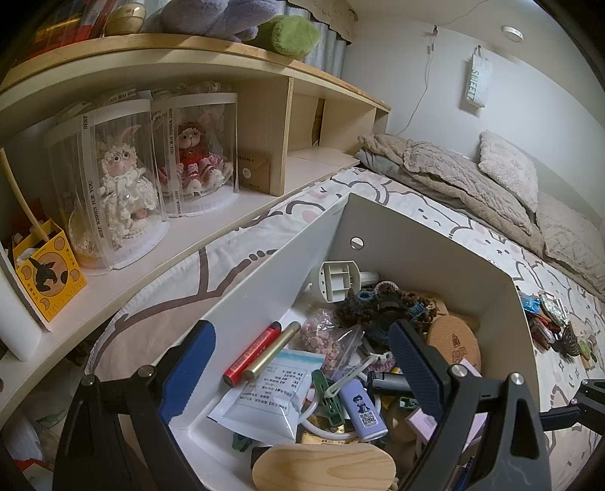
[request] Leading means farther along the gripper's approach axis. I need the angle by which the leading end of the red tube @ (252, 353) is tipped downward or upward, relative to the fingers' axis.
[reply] Up by 12 deg.
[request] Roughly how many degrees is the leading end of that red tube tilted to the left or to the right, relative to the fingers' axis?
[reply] Right by 30 deg.
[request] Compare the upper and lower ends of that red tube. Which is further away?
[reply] Upper.
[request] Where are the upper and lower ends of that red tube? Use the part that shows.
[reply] (280, 323) and (224, 382)
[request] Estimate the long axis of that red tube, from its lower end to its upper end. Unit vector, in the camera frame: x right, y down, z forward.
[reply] (0.48, -0.35, 0.80)
